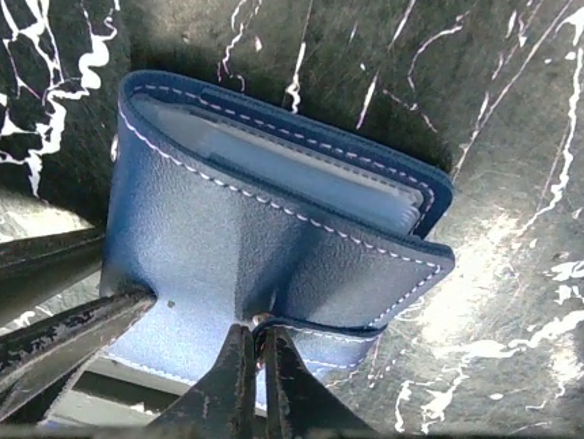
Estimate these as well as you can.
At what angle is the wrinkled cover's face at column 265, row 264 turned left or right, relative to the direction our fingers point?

15 deg left

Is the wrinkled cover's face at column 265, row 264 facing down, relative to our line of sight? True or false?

True

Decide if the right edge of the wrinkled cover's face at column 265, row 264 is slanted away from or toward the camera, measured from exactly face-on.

Toward

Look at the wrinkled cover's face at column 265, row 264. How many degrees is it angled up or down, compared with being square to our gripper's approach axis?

4 deg down

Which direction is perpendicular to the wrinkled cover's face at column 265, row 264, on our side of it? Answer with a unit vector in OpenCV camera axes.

x=-0.22, y=0.73, z=-0.64

